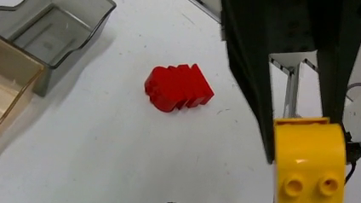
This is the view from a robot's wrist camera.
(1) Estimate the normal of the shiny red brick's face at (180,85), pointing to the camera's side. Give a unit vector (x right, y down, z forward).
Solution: [0.46, -0.52, -0.72]
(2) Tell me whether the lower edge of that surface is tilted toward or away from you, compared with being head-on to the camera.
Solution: Toward me
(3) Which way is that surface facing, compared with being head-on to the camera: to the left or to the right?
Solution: To the right
